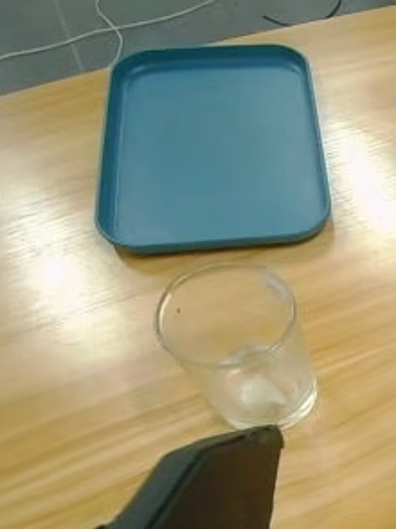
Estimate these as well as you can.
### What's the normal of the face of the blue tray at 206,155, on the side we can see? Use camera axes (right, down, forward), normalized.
(-0.28, -0.66, -0.69)

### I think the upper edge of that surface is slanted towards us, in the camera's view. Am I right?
no

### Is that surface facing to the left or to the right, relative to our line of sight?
to the left

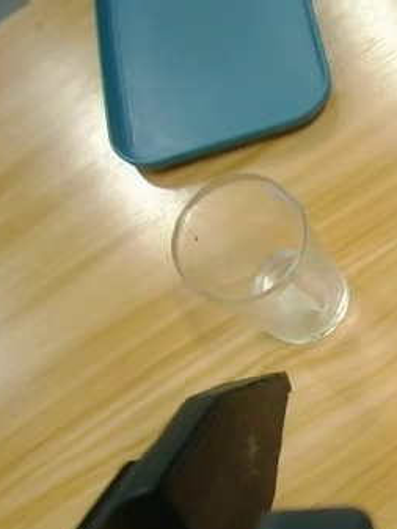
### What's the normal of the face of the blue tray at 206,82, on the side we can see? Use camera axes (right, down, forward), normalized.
(-0.52, -0.39, -0.76)

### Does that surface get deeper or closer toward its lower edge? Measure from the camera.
closer

